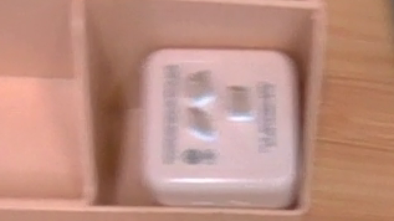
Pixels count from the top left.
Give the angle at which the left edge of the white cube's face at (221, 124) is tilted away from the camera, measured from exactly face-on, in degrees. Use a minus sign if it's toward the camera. 2
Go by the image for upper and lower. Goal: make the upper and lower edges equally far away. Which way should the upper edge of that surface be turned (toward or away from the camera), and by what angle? turn it toward the camera by 21°
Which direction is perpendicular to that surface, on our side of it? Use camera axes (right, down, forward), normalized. [-0.05, -0.38, -0.92]
